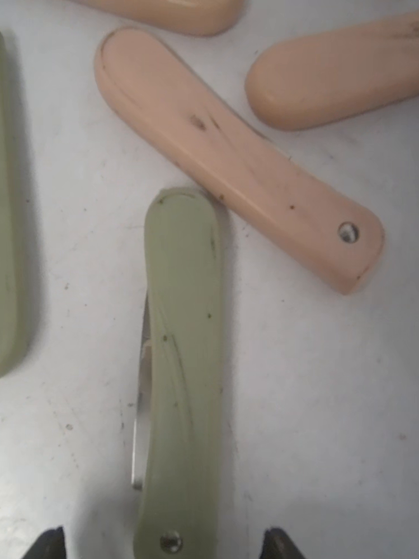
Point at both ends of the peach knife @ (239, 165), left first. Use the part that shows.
(96, 52) and (373, 271)

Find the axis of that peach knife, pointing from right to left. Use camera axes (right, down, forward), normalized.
x=-0.79, y=-0.61, z=0.08

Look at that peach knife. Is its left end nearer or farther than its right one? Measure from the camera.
Farther.

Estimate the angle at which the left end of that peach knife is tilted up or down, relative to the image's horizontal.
38 deg up.

